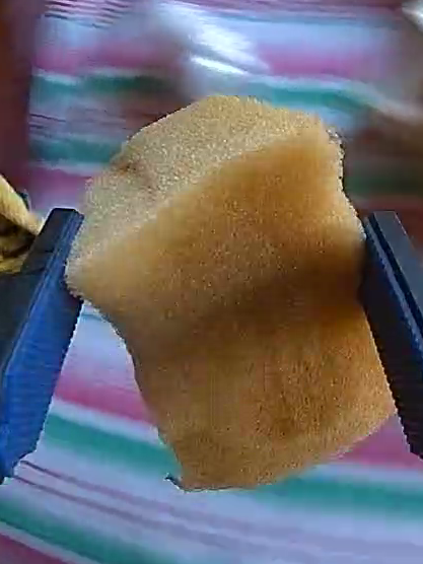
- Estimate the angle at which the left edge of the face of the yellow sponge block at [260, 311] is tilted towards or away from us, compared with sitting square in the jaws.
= Towards by 5°.
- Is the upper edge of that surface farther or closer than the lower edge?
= Closer.
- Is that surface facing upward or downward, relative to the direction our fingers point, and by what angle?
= Up by 13°.
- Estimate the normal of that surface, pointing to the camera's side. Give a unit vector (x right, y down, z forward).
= (0.07, 0.38, -0.92)
